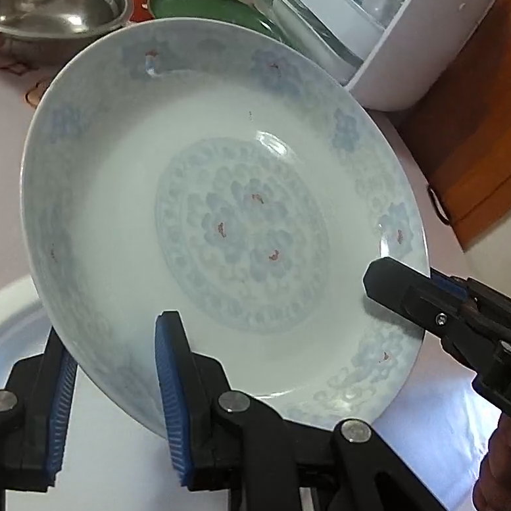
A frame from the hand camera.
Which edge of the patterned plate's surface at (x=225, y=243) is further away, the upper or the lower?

upper

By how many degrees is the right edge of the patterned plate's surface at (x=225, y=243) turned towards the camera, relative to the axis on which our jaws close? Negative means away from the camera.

-13

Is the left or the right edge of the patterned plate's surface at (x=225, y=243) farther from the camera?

right

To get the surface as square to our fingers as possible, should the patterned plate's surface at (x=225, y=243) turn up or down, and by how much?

turn it down by 35 degrees

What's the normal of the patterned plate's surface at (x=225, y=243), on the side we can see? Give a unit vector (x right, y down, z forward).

(0.55, -0.26, -0.79)

